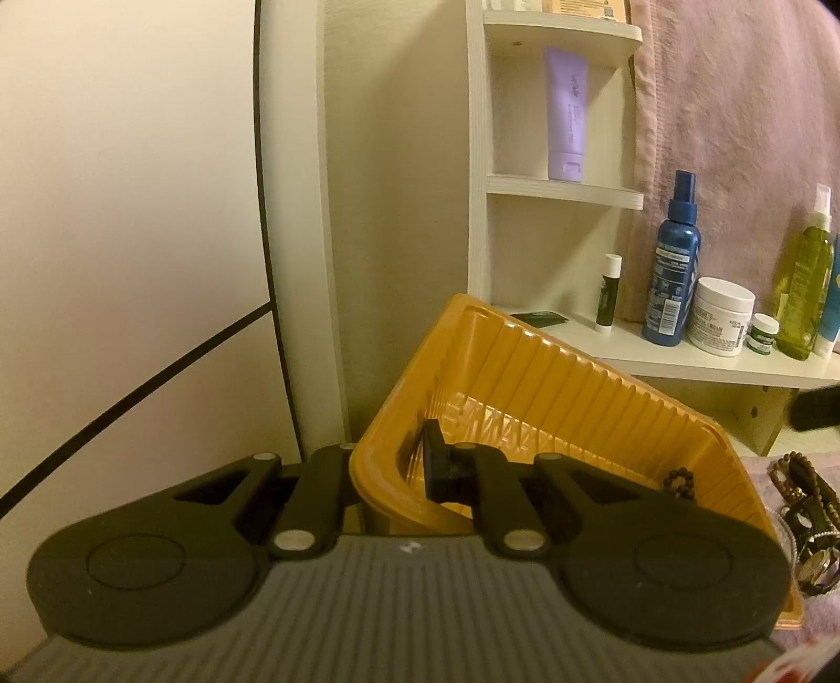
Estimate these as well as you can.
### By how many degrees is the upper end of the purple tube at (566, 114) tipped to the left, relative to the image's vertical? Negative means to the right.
0

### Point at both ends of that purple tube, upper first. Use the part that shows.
(565, 48) and (564, 180)

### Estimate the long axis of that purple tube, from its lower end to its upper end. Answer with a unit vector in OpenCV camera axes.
x=0.03, y=-0.92, z=-0.39

